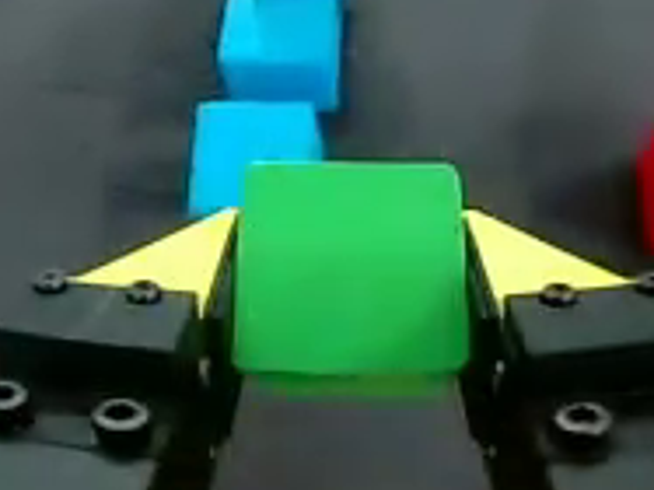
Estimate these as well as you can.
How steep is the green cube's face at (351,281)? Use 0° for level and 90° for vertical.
5 deg

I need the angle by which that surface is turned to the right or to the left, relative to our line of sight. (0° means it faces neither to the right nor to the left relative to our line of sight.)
0 deg

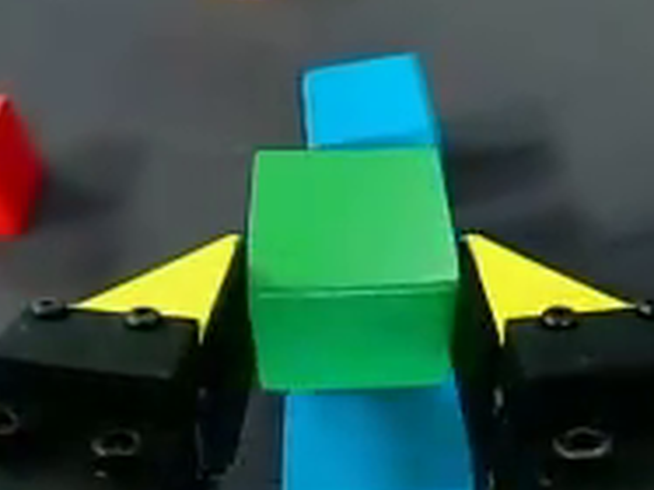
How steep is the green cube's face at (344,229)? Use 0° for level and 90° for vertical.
8 deg

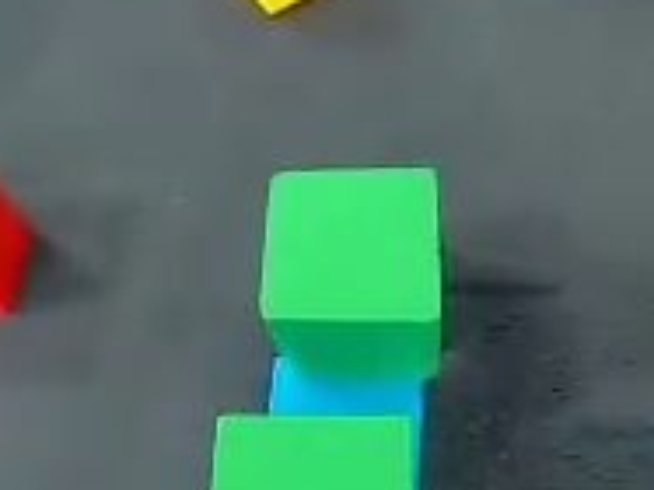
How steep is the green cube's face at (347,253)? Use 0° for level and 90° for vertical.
1 deg

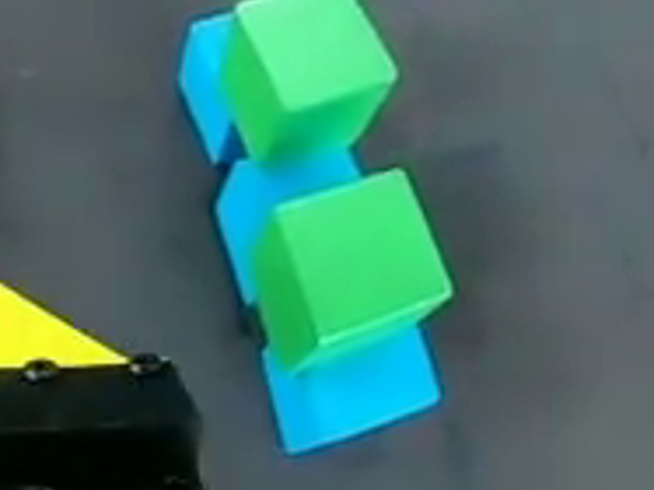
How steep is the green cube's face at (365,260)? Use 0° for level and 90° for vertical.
0 deg

